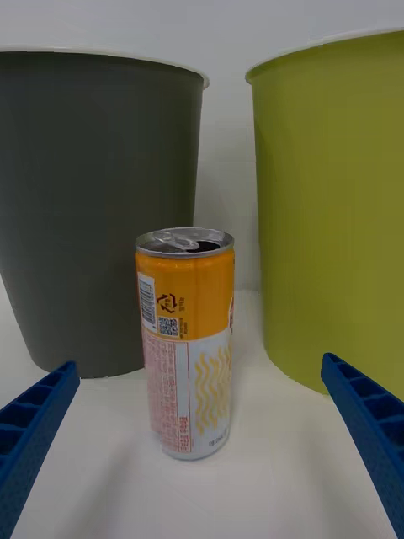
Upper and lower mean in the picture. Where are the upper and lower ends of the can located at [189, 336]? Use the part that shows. [190, 227] and [187, 459]
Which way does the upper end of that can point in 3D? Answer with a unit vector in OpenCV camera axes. x=0.03, y=-0.93, z=-0.36
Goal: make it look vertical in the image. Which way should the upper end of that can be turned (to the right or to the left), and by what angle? Turn it 1 degree left
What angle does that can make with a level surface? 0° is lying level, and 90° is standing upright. 88 degrees
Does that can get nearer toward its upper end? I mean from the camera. Yes
